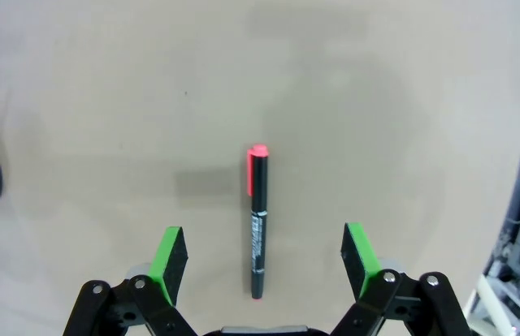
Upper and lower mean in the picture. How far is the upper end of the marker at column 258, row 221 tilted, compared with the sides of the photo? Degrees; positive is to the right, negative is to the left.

0

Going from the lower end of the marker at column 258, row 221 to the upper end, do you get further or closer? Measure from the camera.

closer

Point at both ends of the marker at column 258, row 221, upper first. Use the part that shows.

column 258, row 144 and column 258, row 299

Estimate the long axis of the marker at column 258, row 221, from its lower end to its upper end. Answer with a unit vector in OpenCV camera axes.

x=0.00, y=-0.95, z=-0.32

